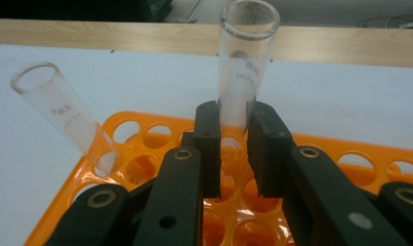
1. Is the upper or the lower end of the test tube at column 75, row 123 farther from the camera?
The lower end.
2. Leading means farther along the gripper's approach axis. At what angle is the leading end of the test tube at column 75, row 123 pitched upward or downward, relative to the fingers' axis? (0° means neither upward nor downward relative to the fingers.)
52 degrees downward.
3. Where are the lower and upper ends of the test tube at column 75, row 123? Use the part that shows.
column 118, row 168 and column 23, row 68
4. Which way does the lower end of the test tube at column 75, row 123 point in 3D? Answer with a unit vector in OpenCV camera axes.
(0.06, 0.57, 0.82)
